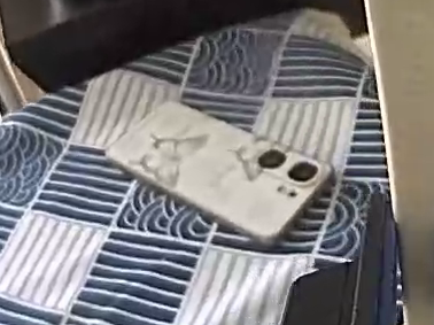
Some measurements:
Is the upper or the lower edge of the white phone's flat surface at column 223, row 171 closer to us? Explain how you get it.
Normal (right, down, forward): x=-0.21, y=-0.70, z=-0.68
Result: Lower.
